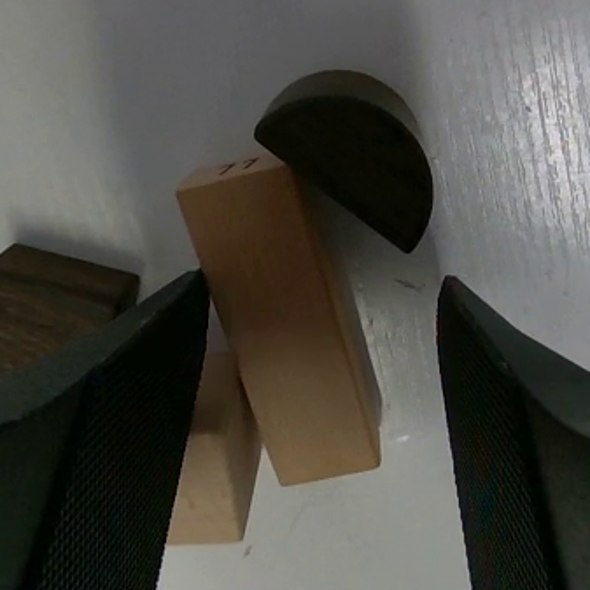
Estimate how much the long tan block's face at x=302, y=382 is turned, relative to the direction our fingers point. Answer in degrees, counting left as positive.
-3
